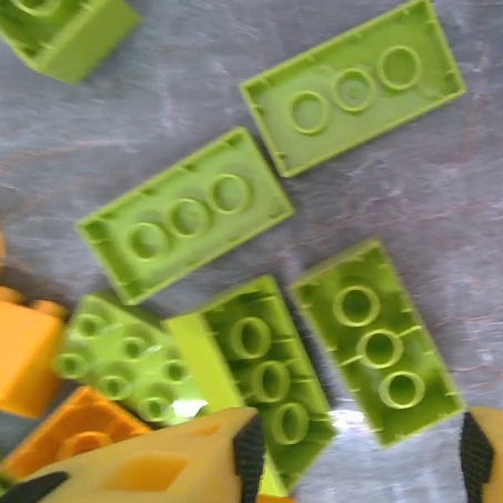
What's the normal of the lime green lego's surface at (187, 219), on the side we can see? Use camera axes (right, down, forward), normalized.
(-0.25, 0.18, -0.95)
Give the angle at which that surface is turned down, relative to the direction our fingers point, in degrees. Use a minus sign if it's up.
-14
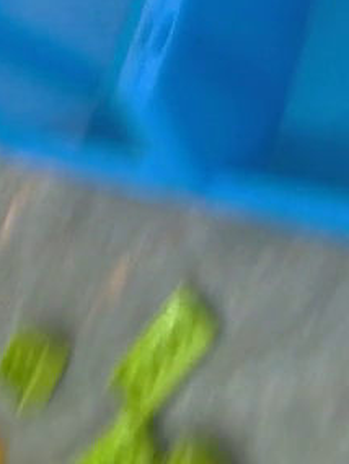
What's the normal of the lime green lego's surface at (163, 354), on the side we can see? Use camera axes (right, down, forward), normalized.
(-0.59, -0.16, -0.79)
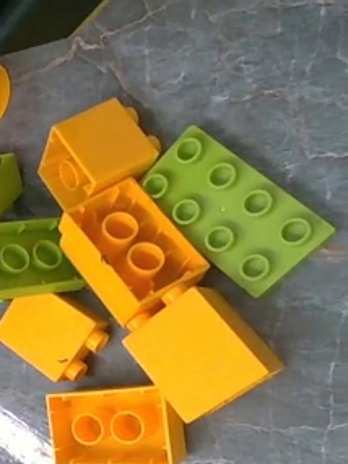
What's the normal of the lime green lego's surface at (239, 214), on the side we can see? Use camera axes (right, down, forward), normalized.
(-0.23, -0.15, -0.96)
